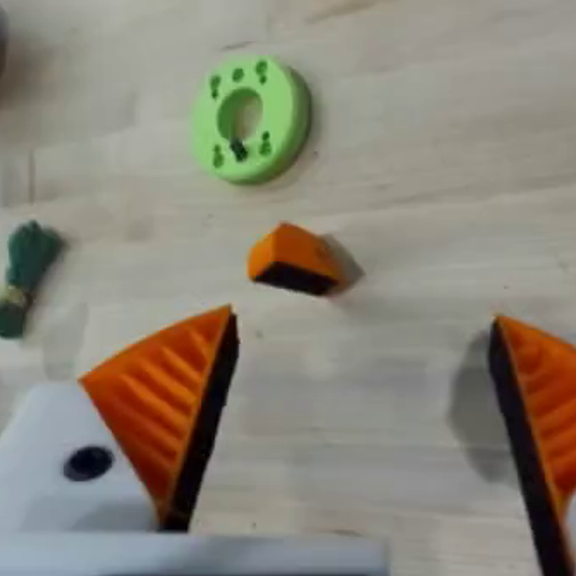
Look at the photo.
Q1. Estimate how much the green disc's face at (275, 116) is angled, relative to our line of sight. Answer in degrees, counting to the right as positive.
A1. -34

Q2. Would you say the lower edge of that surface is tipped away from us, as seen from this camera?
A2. no

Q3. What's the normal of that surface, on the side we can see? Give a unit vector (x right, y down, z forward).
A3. (-0.51, -0.10, -0.85)

